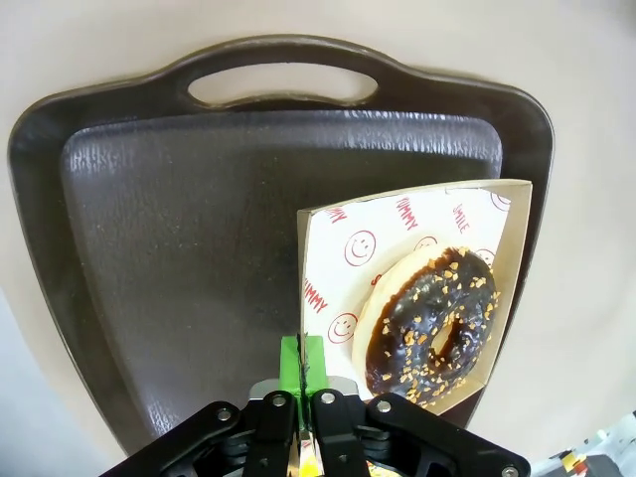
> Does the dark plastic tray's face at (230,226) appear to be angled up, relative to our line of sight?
no
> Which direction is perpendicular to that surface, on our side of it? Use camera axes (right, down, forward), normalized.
x=0.13, y=0.41, z=-0.90
